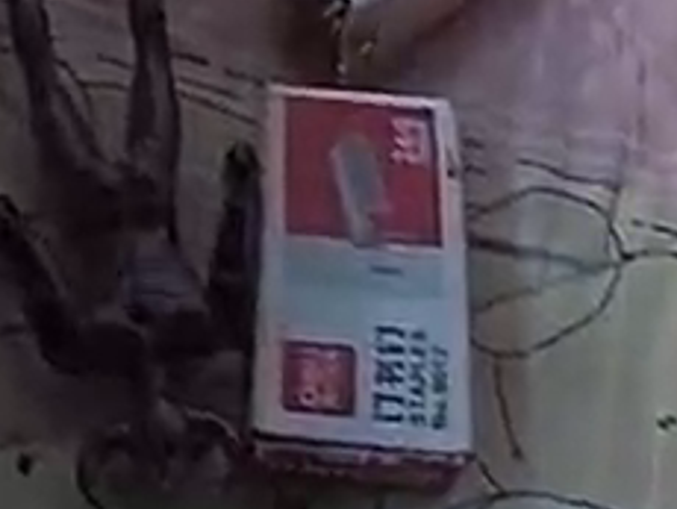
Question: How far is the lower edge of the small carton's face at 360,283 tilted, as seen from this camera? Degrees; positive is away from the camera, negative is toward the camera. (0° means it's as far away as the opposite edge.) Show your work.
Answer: Normal (right, down, forward): (0.18, -0.54, -0.82)
Result: -33

